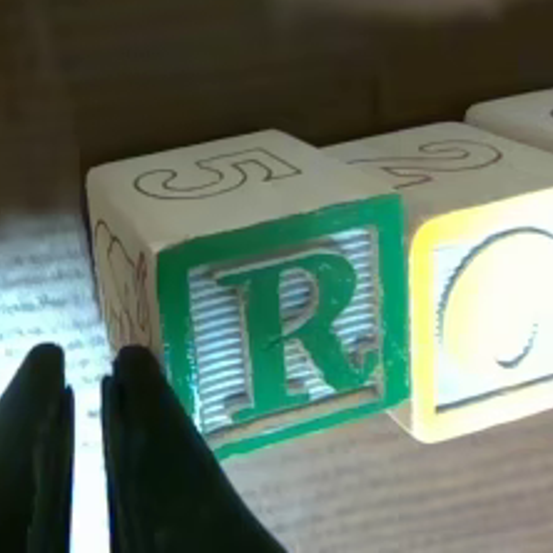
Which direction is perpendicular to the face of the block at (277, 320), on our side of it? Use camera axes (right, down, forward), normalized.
(0.42, 0.32, -0.85)
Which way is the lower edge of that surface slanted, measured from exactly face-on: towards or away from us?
away
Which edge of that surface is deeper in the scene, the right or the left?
right
